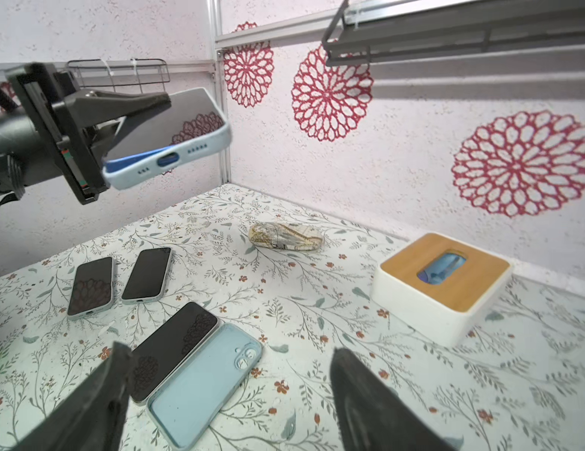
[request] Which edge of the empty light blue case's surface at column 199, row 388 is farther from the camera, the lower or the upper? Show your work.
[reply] Normal (right, down, forward): (0.03, -0.88, -0.48)
Result: upper
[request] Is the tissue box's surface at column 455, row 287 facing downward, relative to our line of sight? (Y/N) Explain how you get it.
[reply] Normal (right, down, forward): (0.04, -0.88, -0.48)
Result: N
